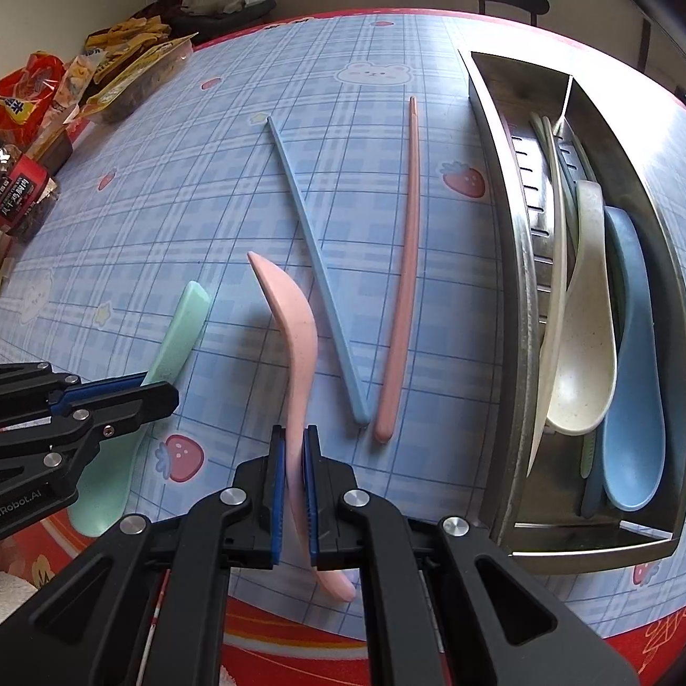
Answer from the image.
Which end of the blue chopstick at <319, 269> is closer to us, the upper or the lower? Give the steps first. Ends: lower <362, 426>; upper <269, 116>
Axis, upper to lower (right, down, forward): x=0.25, y=0.91, z=-0.33
Result: Lower.
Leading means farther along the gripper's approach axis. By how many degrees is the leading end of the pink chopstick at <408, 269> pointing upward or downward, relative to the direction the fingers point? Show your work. Ends: upper <413, 96>; lower <381, 442>
Axis, lower to upper (right, down, forward): x=0.19, y=-0.94, z=0.27
Fingers: x=-0.15, y=-0.23, z=0.96
Result: 62° up.
